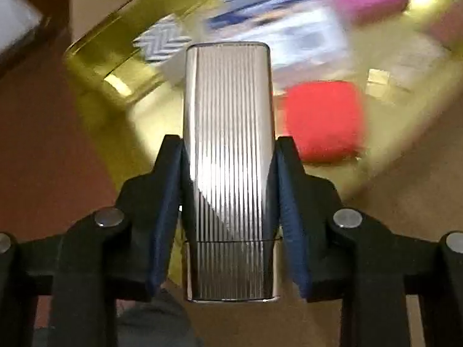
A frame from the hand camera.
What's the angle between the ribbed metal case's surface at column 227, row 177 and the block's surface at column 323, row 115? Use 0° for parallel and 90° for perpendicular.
10 degrees
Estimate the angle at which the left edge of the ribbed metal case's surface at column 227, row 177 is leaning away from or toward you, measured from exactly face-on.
away from me by 1 degree
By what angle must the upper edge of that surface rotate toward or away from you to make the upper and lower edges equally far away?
turn it toward me by 4 degrees
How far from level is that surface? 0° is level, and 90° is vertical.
18 degrees
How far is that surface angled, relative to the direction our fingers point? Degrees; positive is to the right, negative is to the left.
-2
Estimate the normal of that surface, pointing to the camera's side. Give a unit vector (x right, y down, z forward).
x=-0.01, y=-0.09, z=-1.00
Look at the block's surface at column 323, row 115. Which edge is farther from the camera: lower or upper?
the upper edge
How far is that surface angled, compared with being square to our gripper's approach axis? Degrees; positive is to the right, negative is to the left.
-14
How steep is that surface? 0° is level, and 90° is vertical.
10 degrees
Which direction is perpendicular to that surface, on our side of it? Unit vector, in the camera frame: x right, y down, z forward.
x=-0.18, y=-0.07, z=-0.98
